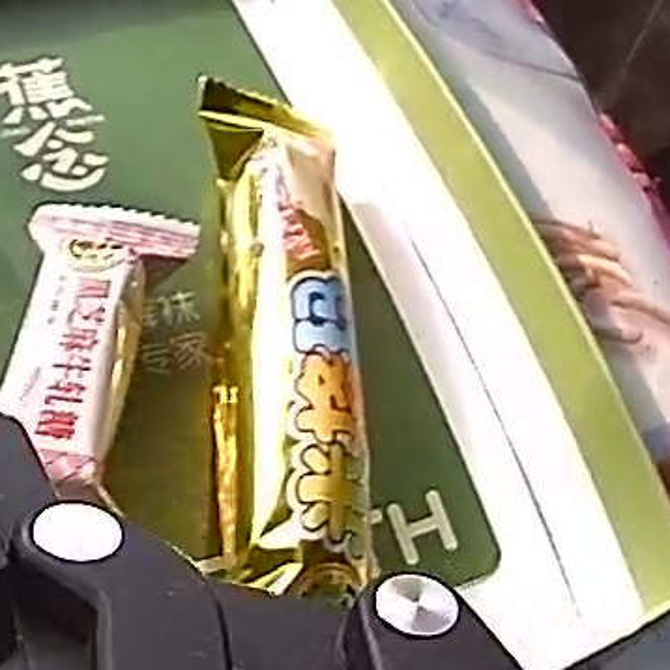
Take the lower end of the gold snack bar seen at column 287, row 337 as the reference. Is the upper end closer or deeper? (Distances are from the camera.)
Deeper
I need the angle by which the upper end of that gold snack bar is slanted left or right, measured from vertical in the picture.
2° left
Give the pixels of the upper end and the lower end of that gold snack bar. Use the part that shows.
column 265, row 70 and column 286, row 603
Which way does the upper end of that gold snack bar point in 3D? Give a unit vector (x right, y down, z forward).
[-0.09, -0.84, 0.54]
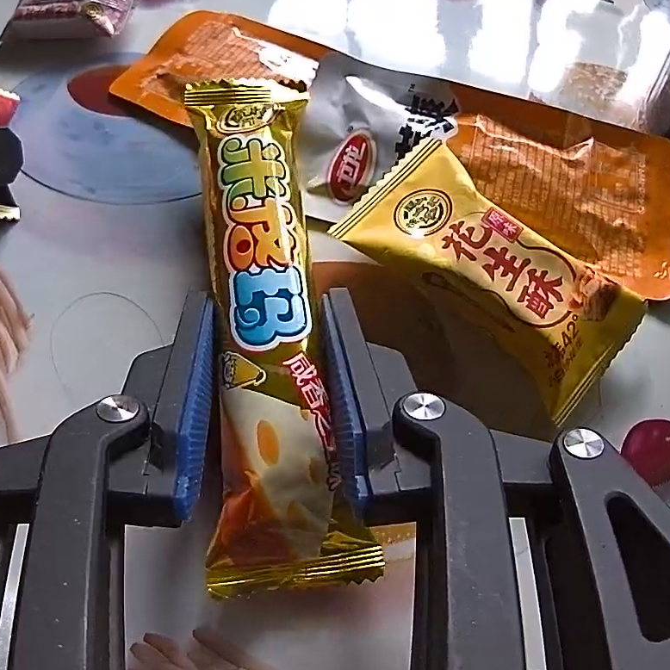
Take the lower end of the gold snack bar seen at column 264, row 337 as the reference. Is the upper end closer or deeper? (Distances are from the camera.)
Deeper
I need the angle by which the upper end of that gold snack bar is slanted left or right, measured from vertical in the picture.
5° left
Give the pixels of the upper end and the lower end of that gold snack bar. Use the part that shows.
column 240, row 77 and column 290, row 592
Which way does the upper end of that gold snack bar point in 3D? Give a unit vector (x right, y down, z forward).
[-0.15, -0.95, 0.27]
